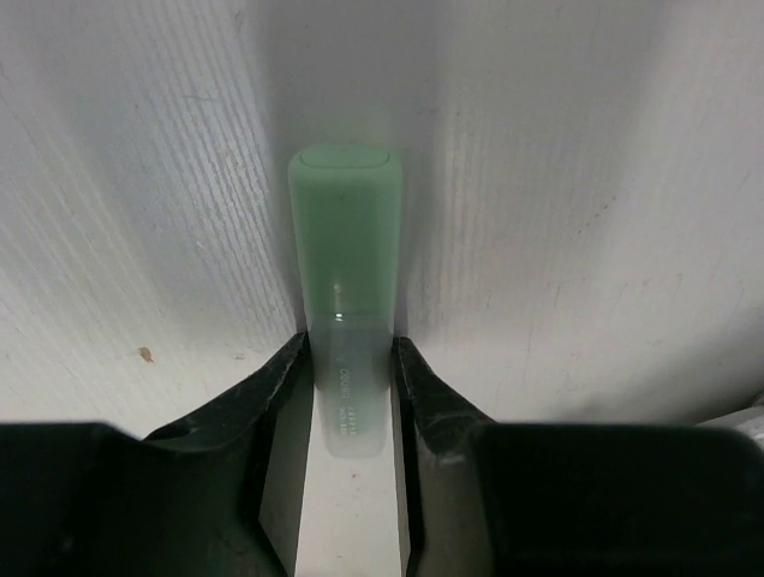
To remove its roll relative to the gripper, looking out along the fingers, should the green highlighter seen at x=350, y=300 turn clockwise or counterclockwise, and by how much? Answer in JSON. {"turn": "none", "degrees": 0}
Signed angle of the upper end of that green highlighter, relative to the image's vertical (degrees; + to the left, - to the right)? 3
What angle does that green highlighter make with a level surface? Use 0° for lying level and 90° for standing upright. 2 degrees
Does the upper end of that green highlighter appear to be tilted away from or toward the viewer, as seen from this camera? toward
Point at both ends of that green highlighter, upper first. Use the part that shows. x=344, y=145 and x=358, y=456
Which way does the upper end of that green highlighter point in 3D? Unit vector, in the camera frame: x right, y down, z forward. x=0.01, y=-0.78, z=-0.62
